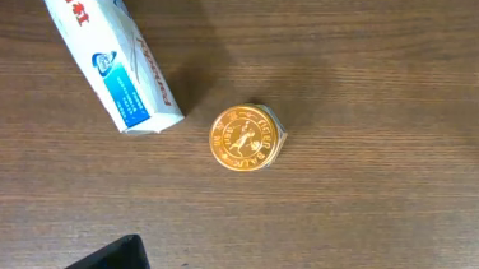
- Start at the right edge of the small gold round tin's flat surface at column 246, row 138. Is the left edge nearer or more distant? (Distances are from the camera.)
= More distant.
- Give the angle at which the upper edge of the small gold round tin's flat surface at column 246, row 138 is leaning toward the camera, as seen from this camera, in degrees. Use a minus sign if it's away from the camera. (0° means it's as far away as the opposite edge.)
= 3
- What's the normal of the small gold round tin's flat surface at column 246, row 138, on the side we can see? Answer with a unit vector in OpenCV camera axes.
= x=-0.21, y=0.05, z=-0.98
